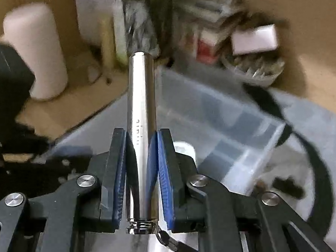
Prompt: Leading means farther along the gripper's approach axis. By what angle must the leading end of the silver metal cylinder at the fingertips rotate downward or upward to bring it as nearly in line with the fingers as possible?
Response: turn it 42 deg downward

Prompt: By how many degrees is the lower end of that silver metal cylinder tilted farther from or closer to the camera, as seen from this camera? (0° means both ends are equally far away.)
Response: 21 deg closer to the camera

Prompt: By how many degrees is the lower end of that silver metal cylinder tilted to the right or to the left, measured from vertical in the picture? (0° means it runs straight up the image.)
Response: 1 deg to the right

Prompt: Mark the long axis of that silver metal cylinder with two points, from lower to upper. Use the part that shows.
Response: (142, 234) and (140, 52)

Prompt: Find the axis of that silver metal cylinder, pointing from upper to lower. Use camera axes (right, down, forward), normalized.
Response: [0.07, 0.93, -0.37]

